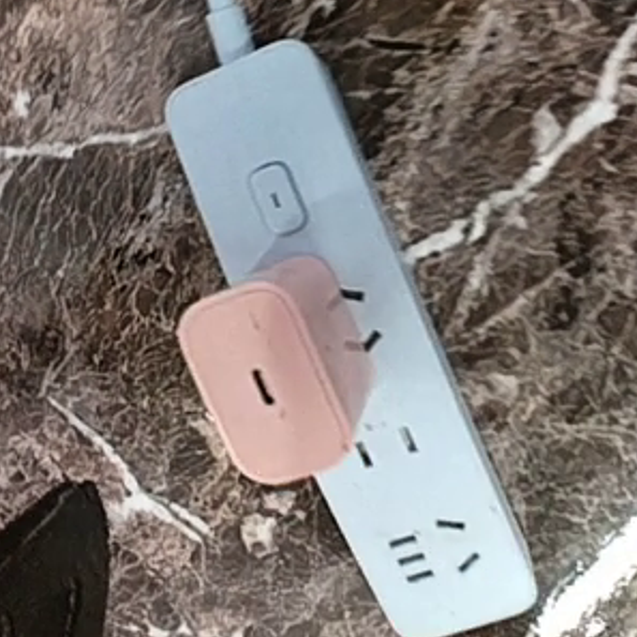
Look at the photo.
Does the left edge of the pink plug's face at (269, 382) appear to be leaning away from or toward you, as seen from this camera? away
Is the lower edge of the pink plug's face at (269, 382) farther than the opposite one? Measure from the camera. yes
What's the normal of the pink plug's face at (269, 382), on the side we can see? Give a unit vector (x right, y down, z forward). (-0.14, 0.21, -0.97)
